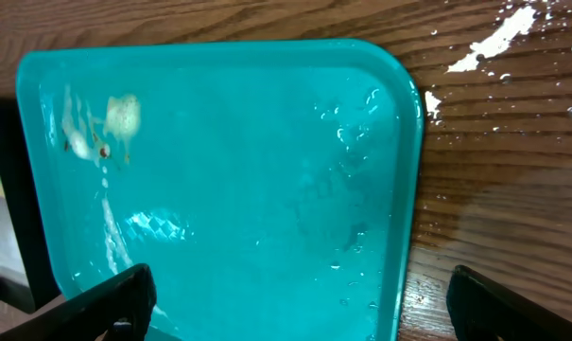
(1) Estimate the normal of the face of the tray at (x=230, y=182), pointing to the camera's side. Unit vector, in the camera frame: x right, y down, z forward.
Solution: x=-0.47, y=0.20, z=-0.86
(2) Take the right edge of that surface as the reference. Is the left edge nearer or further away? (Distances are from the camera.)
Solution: further away
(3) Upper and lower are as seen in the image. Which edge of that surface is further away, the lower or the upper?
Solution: the lower edge
